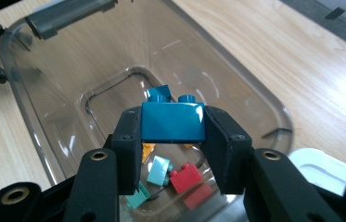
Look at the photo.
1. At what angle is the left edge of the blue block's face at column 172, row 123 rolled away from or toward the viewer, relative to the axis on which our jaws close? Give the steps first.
Normal (right, down, forward): [0.05, -0.22, -0.98]
Line between the fingertips: [1.00, 0.01, 0.09]
Result: 2 deg away.
